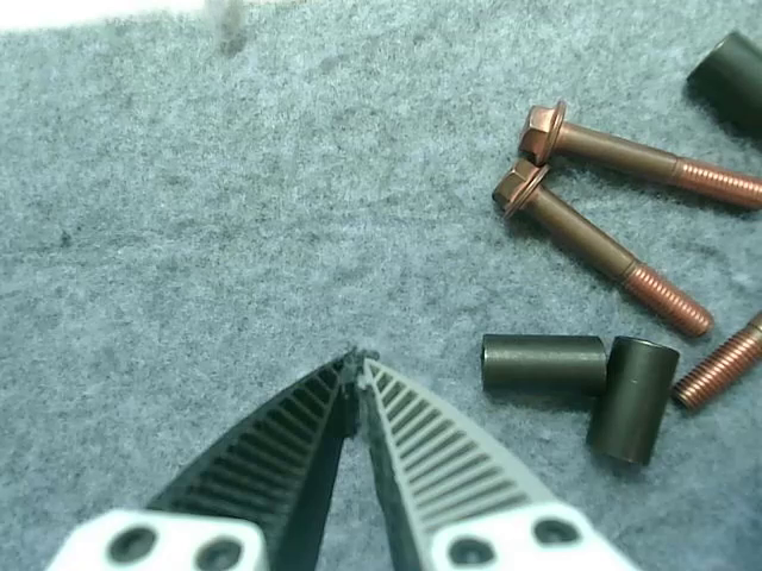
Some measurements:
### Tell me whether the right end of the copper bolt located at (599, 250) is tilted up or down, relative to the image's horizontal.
Down

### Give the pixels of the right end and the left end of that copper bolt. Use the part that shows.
(706, 331) and (504, 177)

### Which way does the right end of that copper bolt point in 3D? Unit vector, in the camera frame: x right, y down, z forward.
(0.78, 0.62, -0.07)

